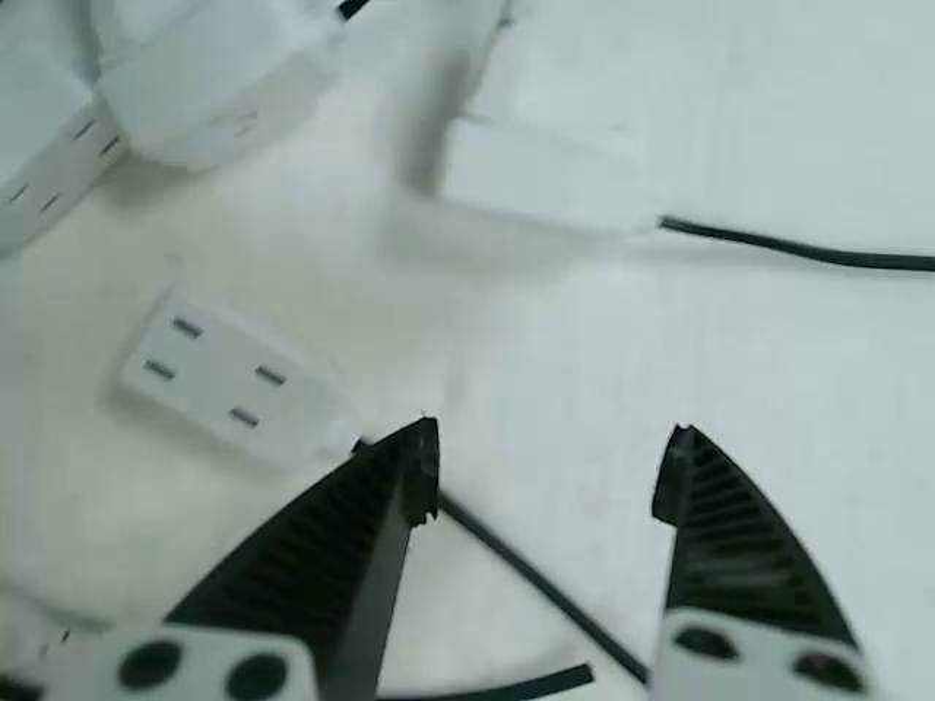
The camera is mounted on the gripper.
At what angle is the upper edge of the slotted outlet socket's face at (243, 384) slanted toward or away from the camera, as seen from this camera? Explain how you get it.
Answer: Normal (right, down, forward): x=0.12, y=0.00, z=-0.99
Result: Toward the camera by 3 degrees.
